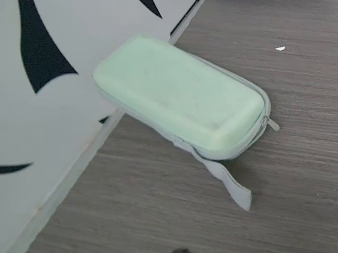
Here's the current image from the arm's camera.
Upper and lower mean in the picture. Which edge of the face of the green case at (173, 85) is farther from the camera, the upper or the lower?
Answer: The upper edge.
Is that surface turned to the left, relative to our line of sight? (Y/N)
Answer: Y
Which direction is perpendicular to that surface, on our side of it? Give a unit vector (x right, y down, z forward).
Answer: [-0.33, -0.56, -0.76]
